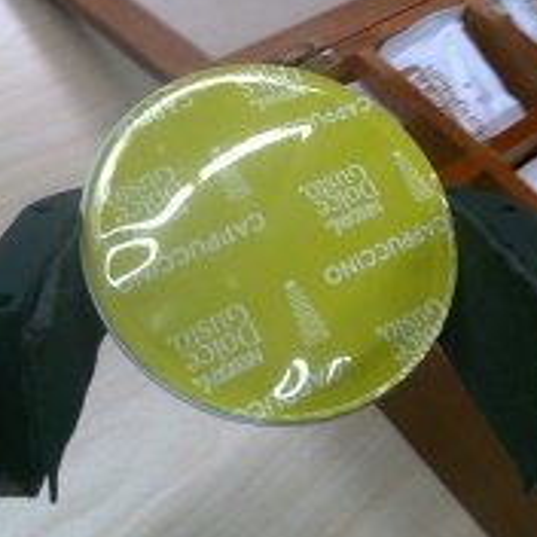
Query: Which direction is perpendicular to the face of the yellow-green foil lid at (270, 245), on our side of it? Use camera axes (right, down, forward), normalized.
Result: x=0.16, y=-0.19, z=-0.97
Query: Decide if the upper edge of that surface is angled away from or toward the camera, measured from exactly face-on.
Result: away from the camera
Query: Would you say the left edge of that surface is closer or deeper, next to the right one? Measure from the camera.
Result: closer
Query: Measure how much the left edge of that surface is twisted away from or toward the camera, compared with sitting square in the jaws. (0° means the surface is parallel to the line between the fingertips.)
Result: toward the camera by 4 degrees
